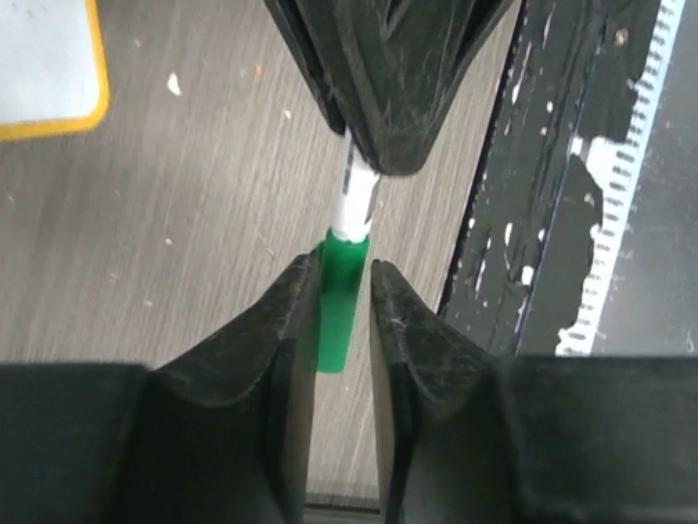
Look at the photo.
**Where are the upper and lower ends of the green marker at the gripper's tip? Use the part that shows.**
(365, 135) and (326, 372)

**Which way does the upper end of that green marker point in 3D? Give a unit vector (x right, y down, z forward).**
x=0.14, y=-0.80, z=-0.58

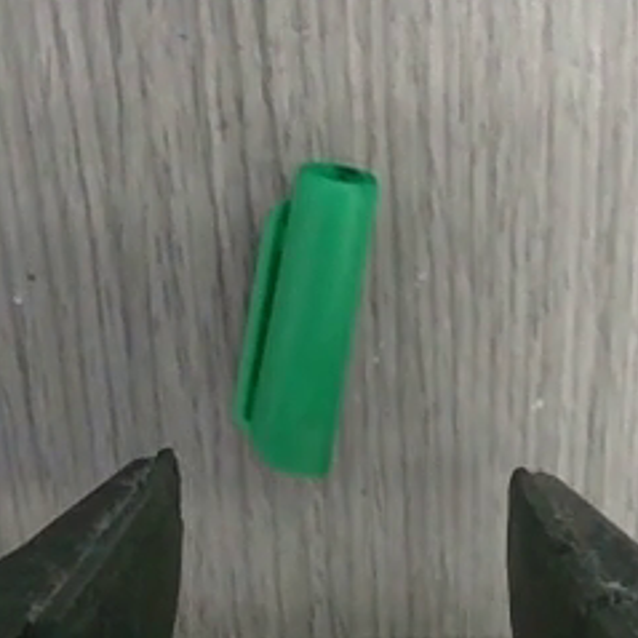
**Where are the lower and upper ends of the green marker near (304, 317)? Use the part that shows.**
(276, 470) and (331, 163)

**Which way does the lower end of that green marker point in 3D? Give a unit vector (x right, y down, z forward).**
x=-0.17, y=0.93, z=0.34

